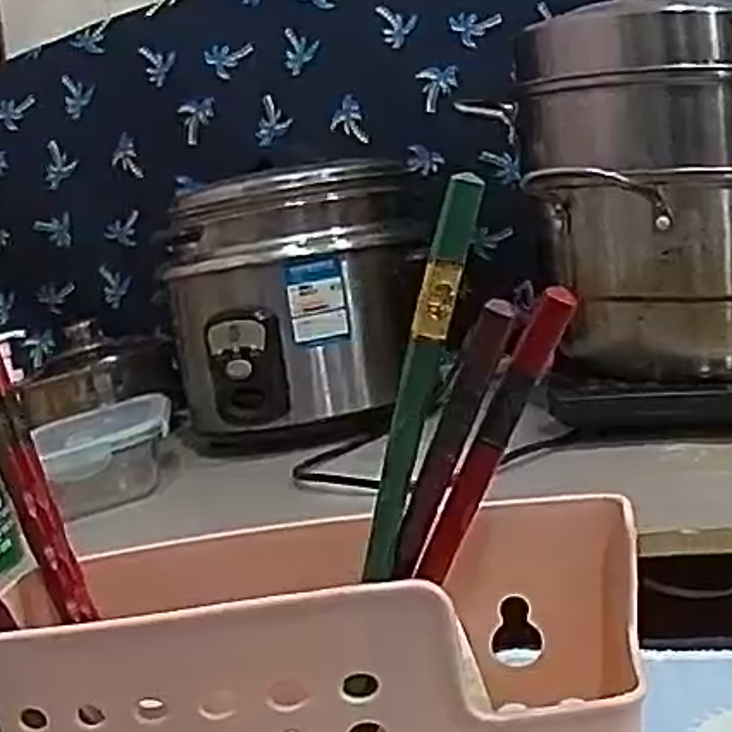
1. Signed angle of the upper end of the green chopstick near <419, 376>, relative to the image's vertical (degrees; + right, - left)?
13
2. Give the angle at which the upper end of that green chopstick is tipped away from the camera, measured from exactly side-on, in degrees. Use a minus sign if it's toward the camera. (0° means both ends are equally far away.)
-12
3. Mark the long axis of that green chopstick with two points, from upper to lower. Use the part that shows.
<470, 174> and <375, 582>
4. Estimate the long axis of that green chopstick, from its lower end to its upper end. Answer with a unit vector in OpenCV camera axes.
(0.18, -0.96, -0.20)
